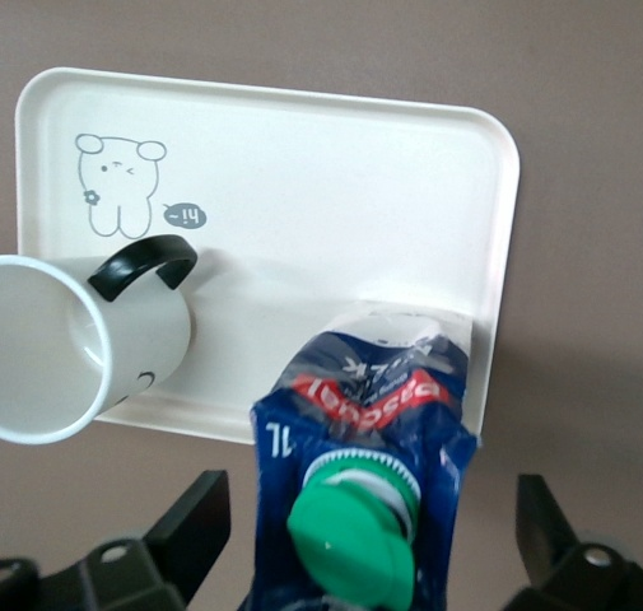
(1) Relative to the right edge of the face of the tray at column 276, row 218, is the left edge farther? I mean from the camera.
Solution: yep
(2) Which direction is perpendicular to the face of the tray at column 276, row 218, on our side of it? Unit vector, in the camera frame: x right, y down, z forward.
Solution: (-0.26, 0.16, -0.95)
